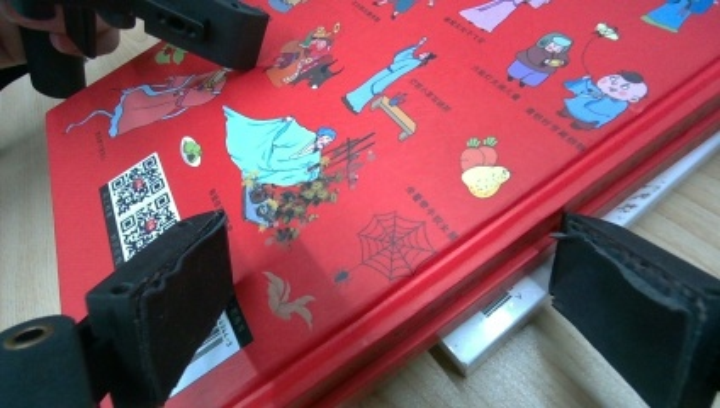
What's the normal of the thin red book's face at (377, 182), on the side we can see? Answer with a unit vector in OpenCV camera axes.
x=-0.24, y=-0.49, z=-0.84
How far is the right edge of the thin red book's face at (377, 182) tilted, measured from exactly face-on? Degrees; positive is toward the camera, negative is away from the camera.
13
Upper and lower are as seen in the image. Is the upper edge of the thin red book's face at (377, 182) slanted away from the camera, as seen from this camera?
yep
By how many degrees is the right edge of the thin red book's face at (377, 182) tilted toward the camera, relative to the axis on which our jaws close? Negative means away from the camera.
14
